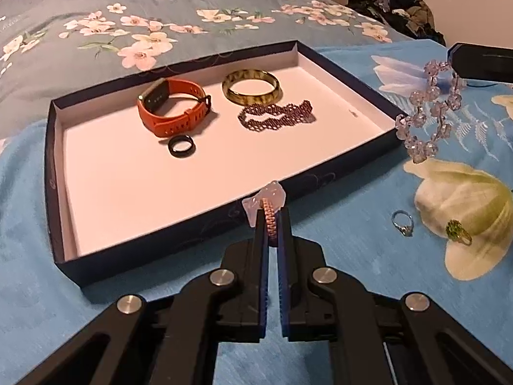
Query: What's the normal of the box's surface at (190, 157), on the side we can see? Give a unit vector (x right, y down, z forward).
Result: x=0.06, y=-0.62, z=-0.78
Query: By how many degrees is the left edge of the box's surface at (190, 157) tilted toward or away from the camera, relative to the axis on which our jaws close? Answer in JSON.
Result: {"direction": "toward", "degrees": 4}
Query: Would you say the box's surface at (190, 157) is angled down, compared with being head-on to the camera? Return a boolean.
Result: False
